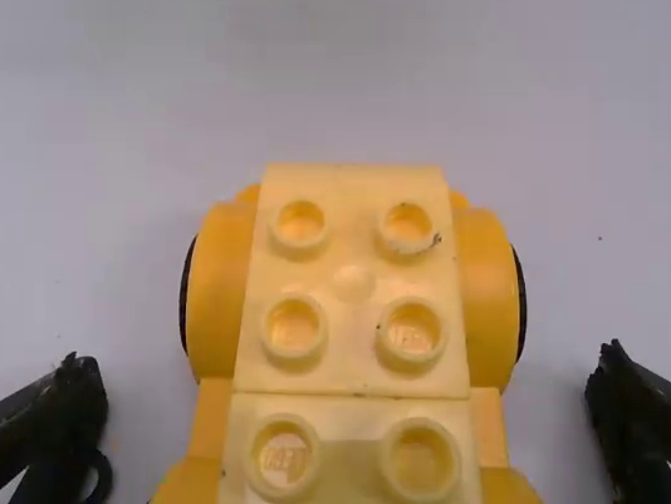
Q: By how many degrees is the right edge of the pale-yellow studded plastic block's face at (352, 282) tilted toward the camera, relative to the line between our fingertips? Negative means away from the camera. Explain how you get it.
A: Normal (right, down, forward): x=-0.01, y=-0.45, z=-0.90
Line between the fingertips: x=1.00, y=-0.01, z=-0.01
Result: 0
